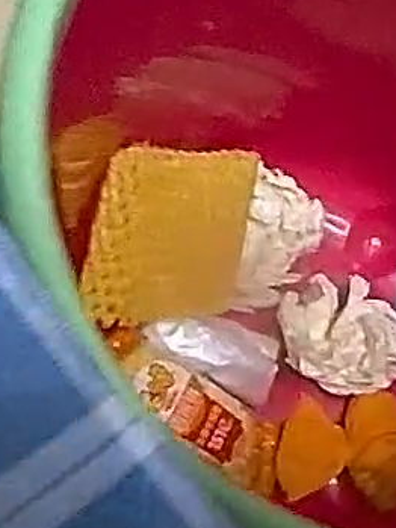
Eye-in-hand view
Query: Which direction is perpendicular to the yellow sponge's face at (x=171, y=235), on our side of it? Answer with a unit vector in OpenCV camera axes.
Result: [0.63, 0.39, -0.68]
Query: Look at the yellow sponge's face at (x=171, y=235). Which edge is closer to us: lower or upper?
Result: The upper edge.
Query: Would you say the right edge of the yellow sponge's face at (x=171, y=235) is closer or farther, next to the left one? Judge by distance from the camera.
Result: Farther.
